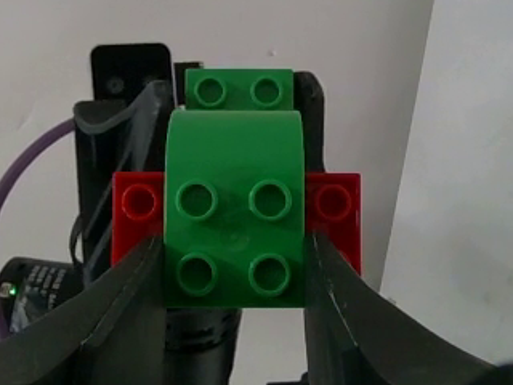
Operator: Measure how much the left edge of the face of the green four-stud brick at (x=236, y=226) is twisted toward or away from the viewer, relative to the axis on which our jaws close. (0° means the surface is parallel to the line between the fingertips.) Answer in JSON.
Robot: {"direction": "toward", "degrees": 1}
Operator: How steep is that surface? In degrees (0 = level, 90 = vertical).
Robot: 83°
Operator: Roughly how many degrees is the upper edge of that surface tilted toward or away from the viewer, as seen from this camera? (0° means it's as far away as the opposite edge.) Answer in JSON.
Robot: {"direction": "away", "degrees": 4}
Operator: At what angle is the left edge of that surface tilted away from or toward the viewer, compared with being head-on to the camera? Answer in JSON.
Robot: {"direction": "away", "degrees": 2}
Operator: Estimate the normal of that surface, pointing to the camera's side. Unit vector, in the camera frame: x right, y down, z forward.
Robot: x=0.00, y=-0.12, z=-0.99
